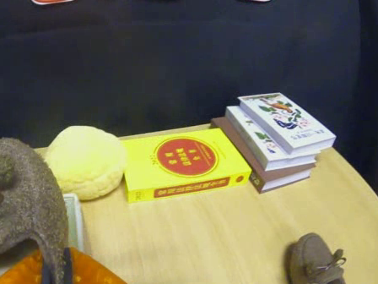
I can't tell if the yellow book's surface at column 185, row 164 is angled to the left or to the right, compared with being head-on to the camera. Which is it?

Right

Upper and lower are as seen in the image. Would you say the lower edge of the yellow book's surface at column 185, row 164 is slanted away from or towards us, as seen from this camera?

Towards

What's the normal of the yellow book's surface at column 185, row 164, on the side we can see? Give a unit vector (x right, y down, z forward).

(0.13, -0.79, -0.60)

